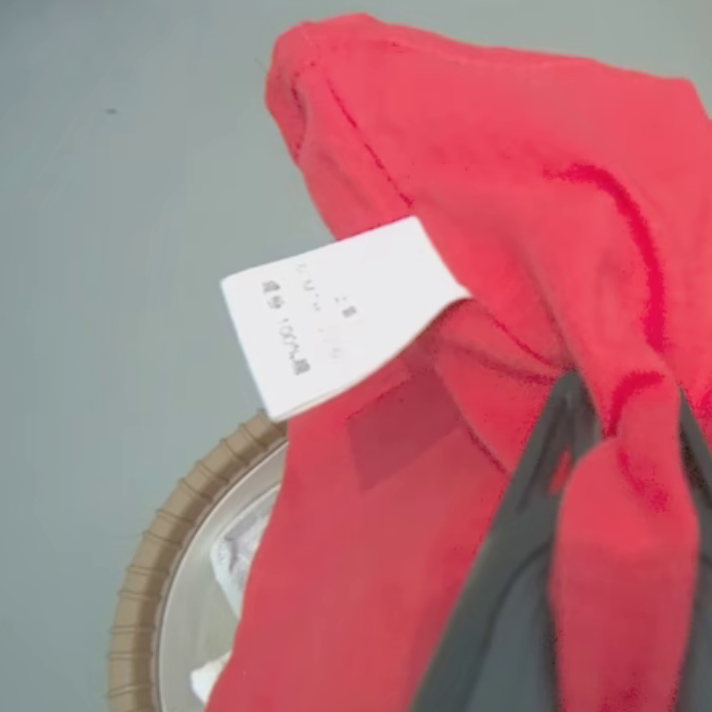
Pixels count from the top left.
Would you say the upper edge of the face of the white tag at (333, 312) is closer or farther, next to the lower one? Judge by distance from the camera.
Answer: Farther
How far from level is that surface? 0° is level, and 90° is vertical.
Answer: 15°
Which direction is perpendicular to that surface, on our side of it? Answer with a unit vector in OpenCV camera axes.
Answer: [-0.18, -0.55, -0.81]
